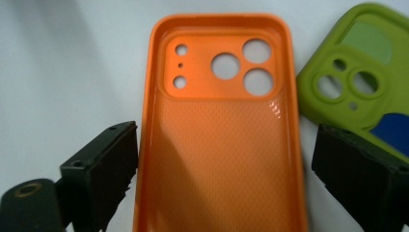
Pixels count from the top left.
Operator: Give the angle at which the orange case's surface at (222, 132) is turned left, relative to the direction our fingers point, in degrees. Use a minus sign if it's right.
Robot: 4
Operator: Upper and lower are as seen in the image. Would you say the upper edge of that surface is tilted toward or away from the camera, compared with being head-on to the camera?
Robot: away
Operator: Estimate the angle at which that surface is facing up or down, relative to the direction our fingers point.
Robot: up by 31°
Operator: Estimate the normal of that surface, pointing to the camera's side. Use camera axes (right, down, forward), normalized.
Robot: (-0.05, -0.25, -0.97)
